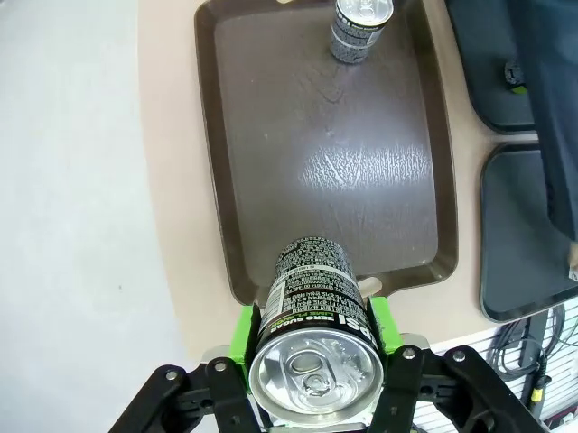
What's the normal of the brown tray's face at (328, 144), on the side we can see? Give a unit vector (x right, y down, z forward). [-0.02, 0.15, -0.99]
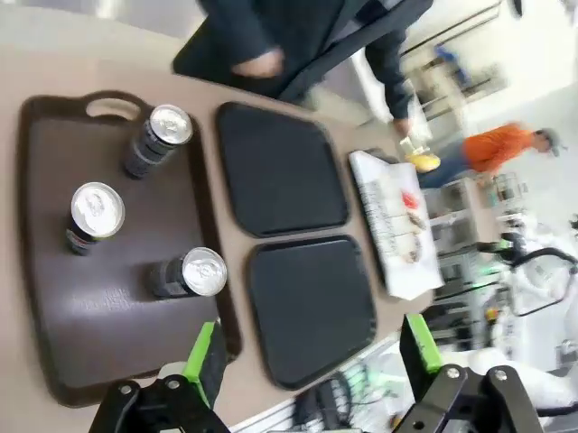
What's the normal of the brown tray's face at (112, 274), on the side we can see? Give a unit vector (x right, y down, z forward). [0.67, -0.25, -0.70]
